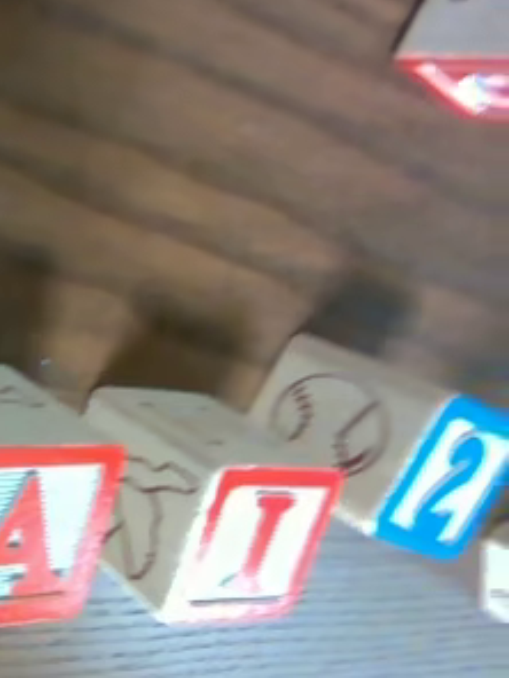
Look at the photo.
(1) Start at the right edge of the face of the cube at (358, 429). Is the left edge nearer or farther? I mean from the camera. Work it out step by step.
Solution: Normal (right, down, forward): [-0.50, -0.28, -0.82]
Result: Farther
